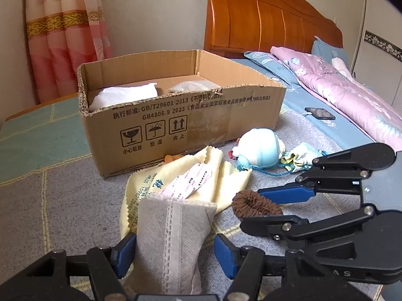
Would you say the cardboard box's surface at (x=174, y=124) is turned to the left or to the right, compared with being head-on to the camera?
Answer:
to the right
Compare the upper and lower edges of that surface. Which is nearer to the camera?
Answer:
the upper edge
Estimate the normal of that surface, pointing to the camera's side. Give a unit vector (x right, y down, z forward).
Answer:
x=0.51, y=0.57, z=-0.64
